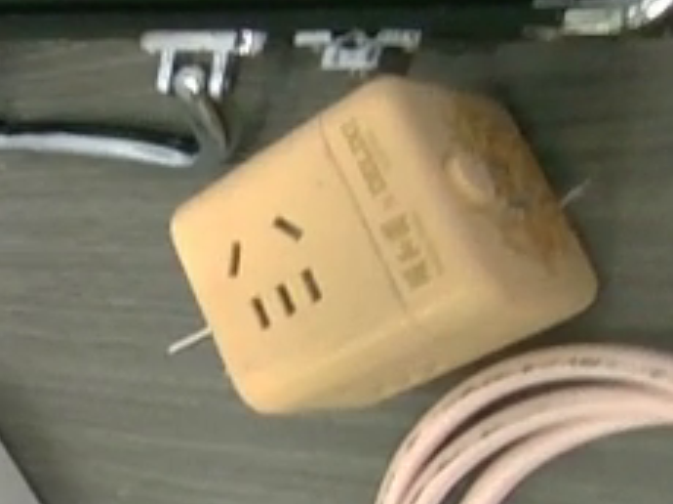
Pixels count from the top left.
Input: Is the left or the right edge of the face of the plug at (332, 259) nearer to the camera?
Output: right
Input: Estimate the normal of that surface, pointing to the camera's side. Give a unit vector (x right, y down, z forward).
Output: (-0.49, -0.04, -0.87)
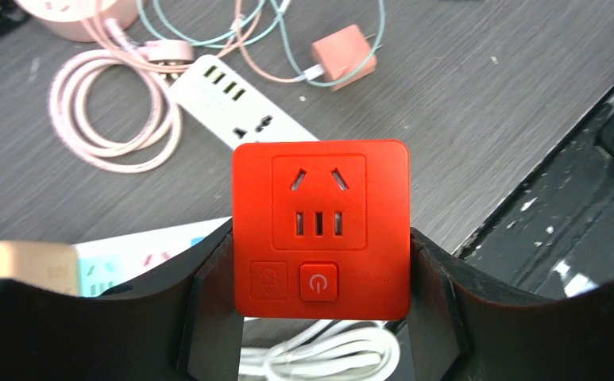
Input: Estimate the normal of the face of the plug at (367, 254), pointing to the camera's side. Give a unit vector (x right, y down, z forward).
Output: (-0.16, -0.04, -0.99)
